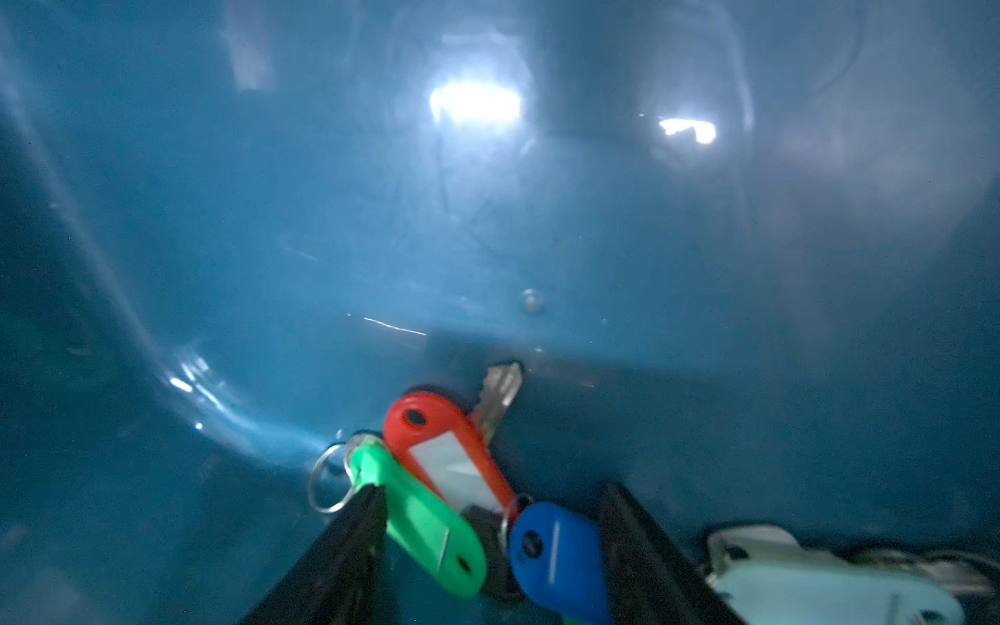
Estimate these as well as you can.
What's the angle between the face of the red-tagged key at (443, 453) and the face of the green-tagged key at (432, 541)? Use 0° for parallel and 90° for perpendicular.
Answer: 12 degrees
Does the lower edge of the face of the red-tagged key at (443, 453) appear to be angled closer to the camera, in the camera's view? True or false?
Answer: False
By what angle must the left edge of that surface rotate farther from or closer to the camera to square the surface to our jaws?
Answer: Turn it closer to the camera by 11 degrees
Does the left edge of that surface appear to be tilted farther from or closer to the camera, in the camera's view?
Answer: Farther
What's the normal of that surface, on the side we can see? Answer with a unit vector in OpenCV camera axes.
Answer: x=-0.17, y=0.31, z=-0.94
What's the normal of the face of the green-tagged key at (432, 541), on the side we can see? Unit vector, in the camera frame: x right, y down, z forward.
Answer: x=-0.10, y=0.11, z=-0.99
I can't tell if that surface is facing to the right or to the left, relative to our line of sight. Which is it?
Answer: Left
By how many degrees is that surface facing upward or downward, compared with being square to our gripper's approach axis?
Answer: Up by 20 degrees
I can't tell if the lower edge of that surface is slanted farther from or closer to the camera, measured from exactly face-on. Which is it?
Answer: Farther
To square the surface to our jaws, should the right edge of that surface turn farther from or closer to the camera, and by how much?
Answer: Turn it farther from the camera by 7 degrees
